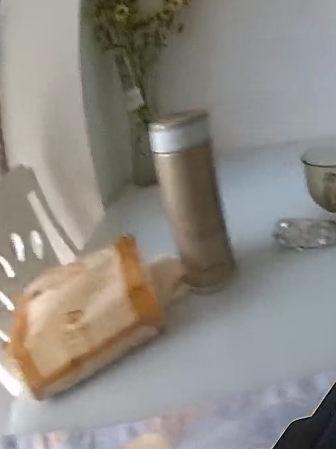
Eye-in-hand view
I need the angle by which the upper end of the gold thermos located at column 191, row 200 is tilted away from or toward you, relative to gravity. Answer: 2° away from me
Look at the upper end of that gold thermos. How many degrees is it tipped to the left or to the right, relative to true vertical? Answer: 1° to the left
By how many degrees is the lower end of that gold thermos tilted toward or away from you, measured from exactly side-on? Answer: 18° away from me
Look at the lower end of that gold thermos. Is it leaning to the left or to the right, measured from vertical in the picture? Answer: to the right
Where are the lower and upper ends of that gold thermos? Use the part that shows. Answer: column 214, row 286 and column 176, row 113
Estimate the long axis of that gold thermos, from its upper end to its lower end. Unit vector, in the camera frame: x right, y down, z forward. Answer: (0.30, 0.90, 0.33)
